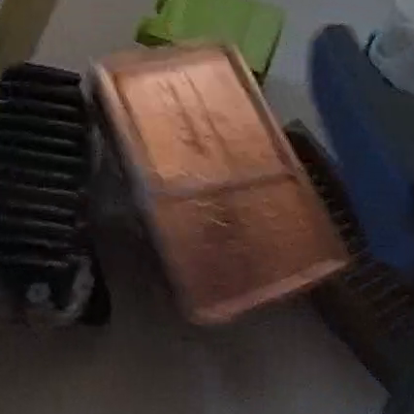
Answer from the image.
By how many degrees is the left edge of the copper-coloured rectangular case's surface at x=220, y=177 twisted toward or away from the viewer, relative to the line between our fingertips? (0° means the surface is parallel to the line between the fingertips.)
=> 6° toward
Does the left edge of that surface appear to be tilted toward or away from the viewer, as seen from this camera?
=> toward
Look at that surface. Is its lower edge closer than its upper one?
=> yep
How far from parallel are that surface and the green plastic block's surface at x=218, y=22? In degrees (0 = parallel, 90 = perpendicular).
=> 10°
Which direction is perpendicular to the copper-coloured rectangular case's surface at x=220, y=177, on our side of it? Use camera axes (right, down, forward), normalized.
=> x=0.22, y=-0.28, z=-0.93
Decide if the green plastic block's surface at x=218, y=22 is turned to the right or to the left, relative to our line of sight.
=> right
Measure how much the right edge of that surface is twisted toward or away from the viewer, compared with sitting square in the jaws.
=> 3° away
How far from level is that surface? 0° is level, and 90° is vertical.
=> 2°
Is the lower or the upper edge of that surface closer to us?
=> lower
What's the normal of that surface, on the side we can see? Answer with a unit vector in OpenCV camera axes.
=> x=0.15, y=-0.43, z=-0.89
